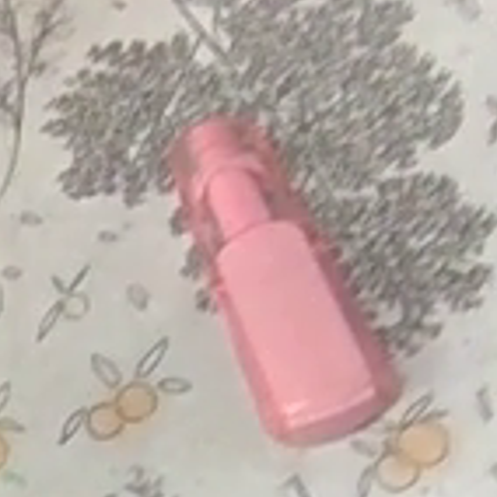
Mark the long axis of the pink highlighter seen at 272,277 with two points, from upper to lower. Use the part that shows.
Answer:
194,123 and 350,432
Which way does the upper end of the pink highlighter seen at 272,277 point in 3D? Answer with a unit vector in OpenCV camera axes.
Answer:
[-0.36, -0.72, 0.59]
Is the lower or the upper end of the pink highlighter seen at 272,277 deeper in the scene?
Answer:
The upper end.
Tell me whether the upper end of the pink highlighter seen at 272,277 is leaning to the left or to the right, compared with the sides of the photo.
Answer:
To the left.
